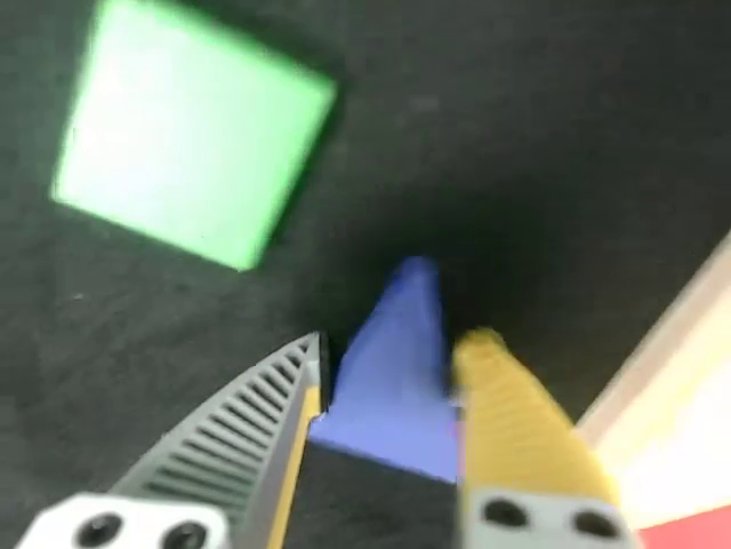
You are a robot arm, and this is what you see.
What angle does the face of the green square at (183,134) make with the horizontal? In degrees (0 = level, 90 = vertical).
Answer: 1°
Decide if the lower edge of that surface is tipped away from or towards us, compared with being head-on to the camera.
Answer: away
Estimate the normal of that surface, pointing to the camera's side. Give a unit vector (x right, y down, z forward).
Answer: [0.03, 0.49, -0.87]
